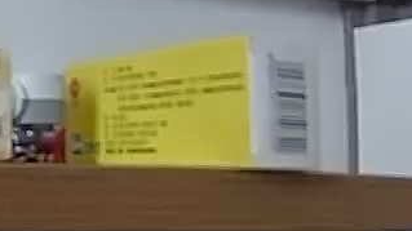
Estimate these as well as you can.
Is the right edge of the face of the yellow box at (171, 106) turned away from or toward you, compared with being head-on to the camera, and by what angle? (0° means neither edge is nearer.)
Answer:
56 degrees toward
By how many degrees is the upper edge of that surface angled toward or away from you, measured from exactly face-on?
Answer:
3 degrees away
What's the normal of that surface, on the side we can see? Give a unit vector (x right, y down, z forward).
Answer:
(-0.80, -0.03, -0.60)
